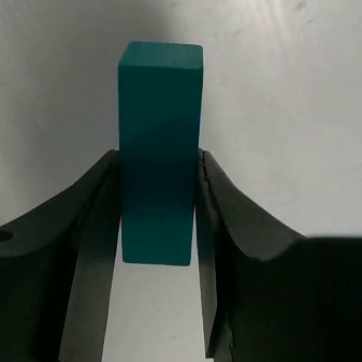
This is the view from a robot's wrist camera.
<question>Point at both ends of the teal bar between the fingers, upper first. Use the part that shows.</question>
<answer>(161, 43) and (153, 264)</answer>
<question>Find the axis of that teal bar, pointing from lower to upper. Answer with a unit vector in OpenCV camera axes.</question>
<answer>(0.06, -0.84, -0.54)</answer>
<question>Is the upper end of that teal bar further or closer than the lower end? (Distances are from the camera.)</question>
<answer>closer</answer>
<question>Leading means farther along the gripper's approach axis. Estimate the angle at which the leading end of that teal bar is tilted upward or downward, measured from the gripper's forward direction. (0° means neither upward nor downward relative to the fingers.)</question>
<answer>up by 63 deg</answer>
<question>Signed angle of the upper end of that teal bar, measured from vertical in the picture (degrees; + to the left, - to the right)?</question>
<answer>-2</answer>
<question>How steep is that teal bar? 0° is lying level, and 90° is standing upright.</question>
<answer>2 deg</answer>
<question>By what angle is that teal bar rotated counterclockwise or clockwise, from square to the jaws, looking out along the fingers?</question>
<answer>CW by 3 deg</answer>
